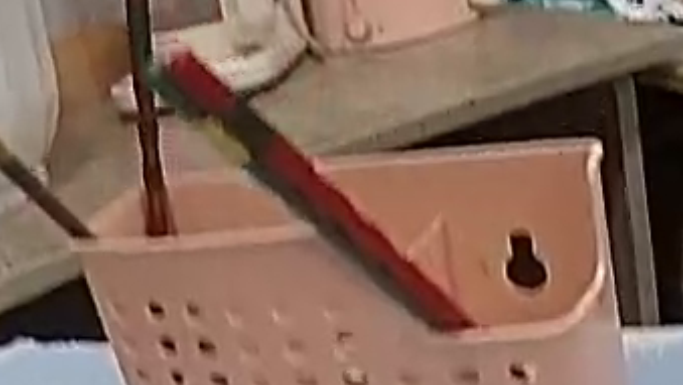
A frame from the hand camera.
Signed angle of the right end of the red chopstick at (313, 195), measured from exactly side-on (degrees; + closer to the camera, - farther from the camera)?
-31
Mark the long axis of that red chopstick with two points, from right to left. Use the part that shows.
(460, 337) and (165, 55)
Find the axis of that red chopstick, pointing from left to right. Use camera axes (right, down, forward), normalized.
x=0.61, y=0.61, z=0.51
